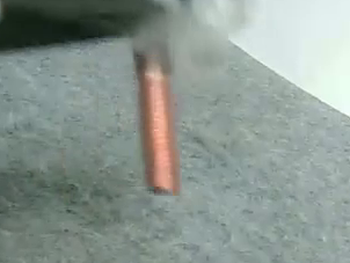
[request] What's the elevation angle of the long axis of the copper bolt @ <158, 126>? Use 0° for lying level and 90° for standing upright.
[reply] 40°
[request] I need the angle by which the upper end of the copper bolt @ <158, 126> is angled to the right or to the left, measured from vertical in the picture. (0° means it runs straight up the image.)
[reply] 5° left
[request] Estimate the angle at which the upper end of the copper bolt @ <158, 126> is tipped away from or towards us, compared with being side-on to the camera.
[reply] 19° away
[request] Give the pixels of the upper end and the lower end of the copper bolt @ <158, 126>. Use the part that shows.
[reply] <151, 53> and <163, 195>
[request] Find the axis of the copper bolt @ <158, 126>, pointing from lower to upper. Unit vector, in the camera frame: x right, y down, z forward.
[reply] x=-0.07, y=-0.95, z=0.31
